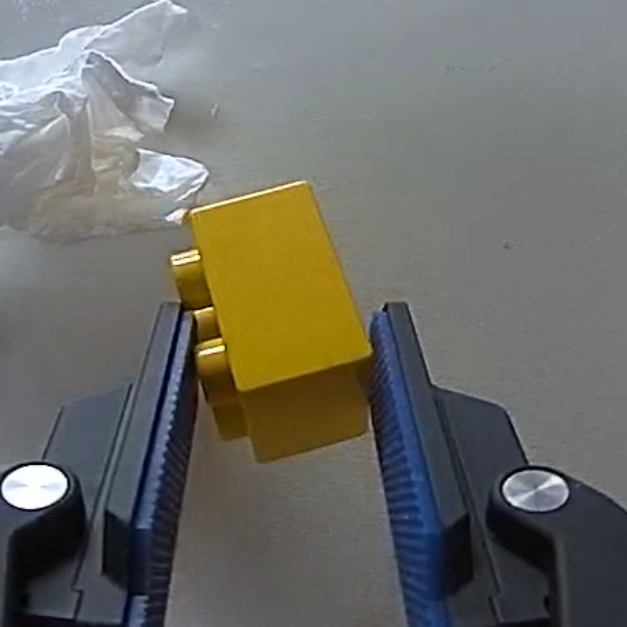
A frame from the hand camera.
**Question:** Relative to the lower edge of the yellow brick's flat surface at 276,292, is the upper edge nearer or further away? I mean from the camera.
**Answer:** Further away

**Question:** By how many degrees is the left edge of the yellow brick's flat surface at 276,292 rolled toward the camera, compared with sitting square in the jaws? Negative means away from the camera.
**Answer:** -8

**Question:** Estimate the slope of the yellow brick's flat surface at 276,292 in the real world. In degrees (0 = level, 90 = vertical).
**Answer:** 7°

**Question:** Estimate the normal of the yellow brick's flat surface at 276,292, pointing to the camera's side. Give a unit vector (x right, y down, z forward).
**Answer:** (-0.09, -0.37, -0.93)

